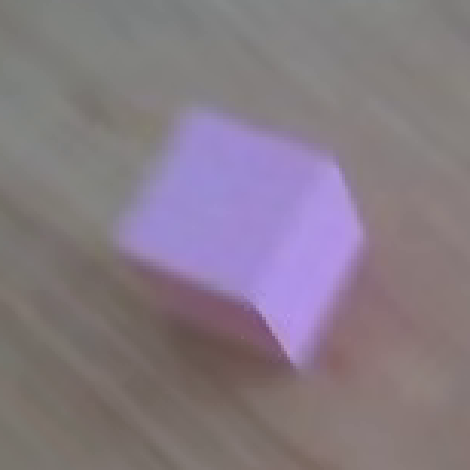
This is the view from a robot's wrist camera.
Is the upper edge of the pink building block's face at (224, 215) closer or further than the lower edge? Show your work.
Normal (right, down, forward): x=-0.26, y=-0.44, z=-0.86
Result: further
